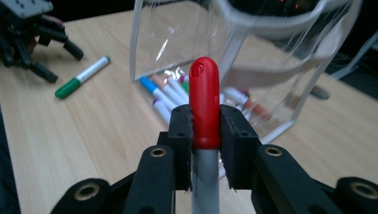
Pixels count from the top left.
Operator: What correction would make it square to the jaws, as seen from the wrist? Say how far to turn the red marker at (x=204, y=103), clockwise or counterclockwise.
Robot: turn it clockwise by 3°
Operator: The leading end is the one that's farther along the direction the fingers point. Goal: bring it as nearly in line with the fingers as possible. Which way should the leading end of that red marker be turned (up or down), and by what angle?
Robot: turn it down by 65°
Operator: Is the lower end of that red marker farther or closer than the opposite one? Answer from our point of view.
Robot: closer
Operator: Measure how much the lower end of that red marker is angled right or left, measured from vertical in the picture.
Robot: right by 3°
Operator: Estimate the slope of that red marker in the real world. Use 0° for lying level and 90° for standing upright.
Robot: 36°
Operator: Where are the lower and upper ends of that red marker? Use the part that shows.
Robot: (x=207, y=149) and (x=202, y=57)
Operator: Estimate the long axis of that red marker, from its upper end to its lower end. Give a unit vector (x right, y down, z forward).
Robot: x=0.04, y=0.99, z=-0.12
